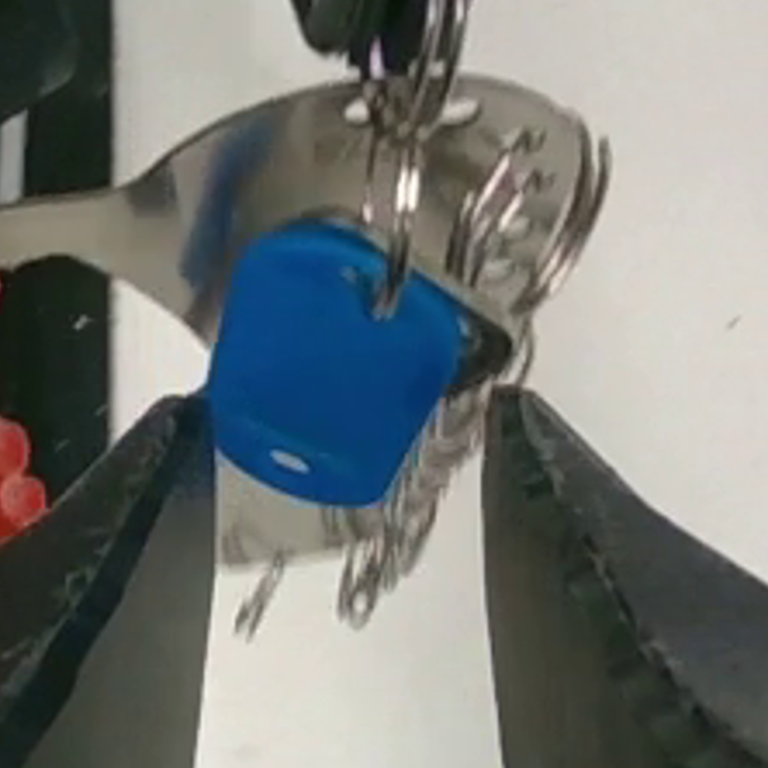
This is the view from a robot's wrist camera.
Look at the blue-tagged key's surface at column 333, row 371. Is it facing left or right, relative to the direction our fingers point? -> left
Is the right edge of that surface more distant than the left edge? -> no
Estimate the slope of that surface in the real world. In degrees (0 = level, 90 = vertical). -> 56 deg
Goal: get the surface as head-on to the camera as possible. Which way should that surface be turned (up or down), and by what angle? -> turn it up by 25 deg
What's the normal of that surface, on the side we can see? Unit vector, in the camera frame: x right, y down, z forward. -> [-0.14, 0.42, -0.90]
